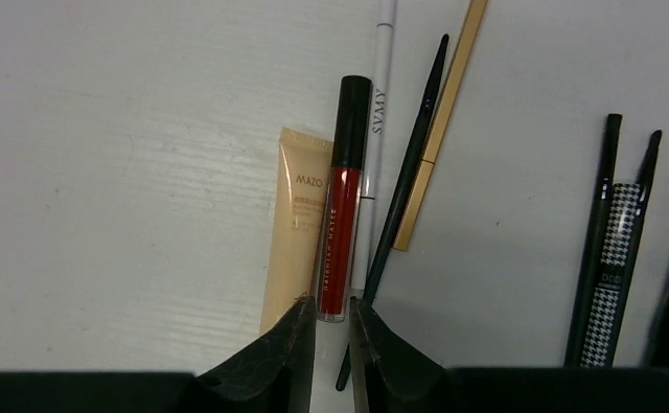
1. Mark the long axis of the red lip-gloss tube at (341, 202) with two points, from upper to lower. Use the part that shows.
(356, 75) and (327, 321)
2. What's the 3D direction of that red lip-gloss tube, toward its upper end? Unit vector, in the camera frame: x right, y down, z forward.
[0.12, -0.99, 0.05]
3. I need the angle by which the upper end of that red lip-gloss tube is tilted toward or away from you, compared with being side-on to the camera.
Away from me by 4°
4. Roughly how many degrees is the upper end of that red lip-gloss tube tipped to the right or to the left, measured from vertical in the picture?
To the right by 7°
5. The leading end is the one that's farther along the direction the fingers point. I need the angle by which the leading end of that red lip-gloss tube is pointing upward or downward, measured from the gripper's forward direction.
Upward by 44°
